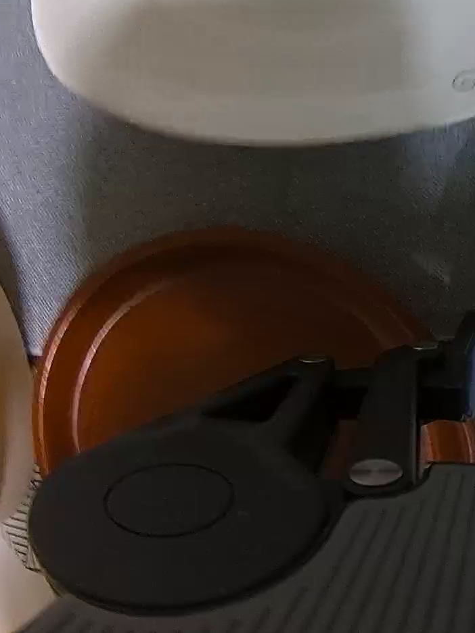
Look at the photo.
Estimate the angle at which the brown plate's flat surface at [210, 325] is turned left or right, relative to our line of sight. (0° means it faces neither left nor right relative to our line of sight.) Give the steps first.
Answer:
Normal (right, down, forward): x=-0.16, y=0.10, z=-0.98
Result: 12 degrees left.
